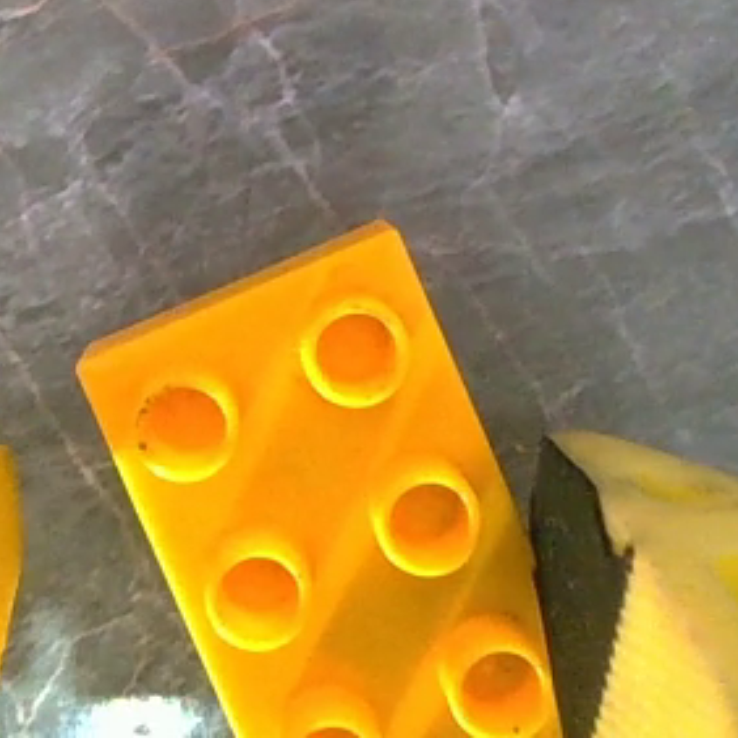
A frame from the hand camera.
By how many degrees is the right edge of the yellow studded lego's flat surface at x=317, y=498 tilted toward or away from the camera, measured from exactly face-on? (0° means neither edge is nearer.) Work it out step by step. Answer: Normal (right, down, forward): x=0.13, y=0.23, z=-0.97
Result: away by 5°
